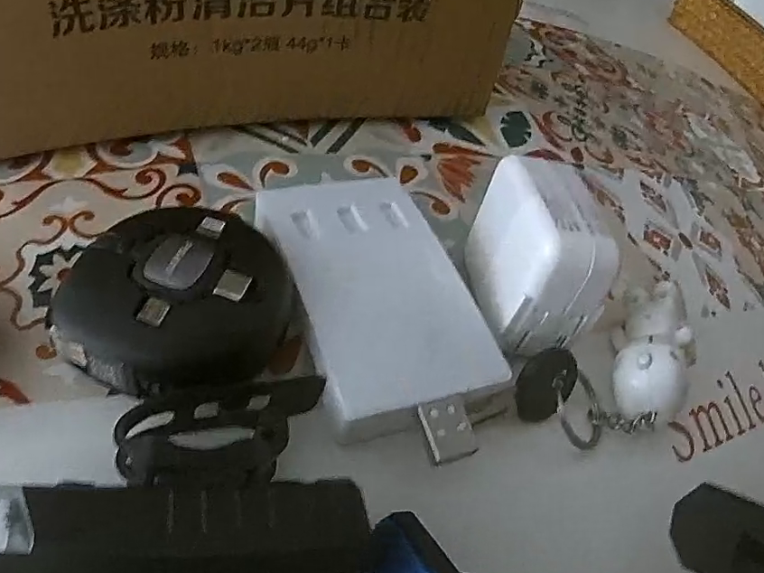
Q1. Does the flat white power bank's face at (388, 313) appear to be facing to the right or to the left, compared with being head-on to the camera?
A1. Right

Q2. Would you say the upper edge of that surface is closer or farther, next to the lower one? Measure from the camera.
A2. Farther

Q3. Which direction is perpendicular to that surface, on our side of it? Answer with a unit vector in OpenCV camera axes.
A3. [0.26, -0.64, -0.73]

